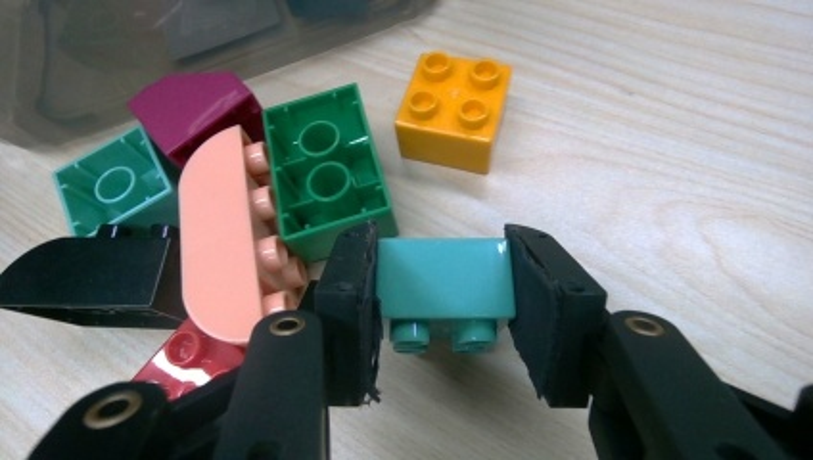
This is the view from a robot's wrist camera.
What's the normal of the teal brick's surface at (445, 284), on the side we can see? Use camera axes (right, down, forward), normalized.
[0.04, -0.35, -0.93]
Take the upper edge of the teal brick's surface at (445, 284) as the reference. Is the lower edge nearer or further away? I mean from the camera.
nearer
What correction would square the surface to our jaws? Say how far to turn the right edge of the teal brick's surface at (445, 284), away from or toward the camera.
turn it toward the camera by 2 degrees
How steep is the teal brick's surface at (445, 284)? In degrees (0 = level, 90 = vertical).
9 degrees
